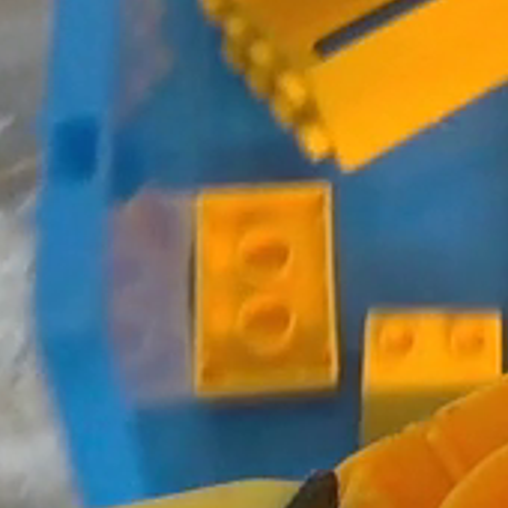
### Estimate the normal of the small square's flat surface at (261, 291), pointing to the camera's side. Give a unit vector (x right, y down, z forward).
x=-0.10, y=-0.26, z=-0.96

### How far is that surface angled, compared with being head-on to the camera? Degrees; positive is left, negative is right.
6

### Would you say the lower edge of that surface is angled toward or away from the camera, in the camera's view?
toward

